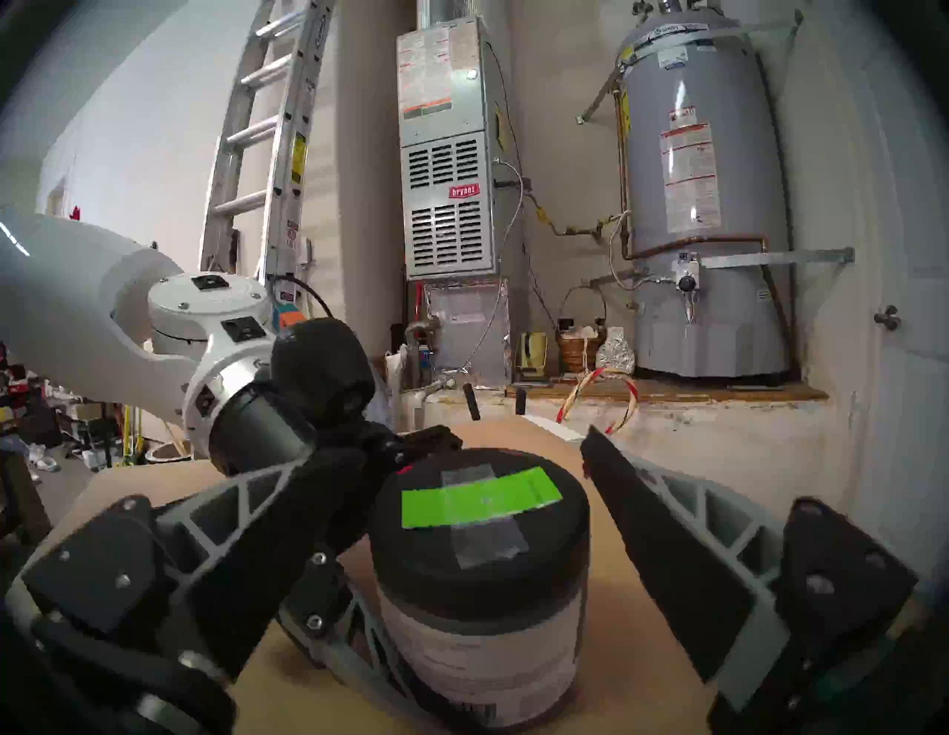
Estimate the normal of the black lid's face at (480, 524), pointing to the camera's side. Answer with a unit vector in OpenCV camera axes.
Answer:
[-0.06, -0.96, -0.27]
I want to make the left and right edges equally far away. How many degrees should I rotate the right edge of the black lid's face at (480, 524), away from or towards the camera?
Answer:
Turn it away from the camera by 5°.
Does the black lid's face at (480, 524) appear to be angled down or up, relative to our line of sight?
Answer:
Up.
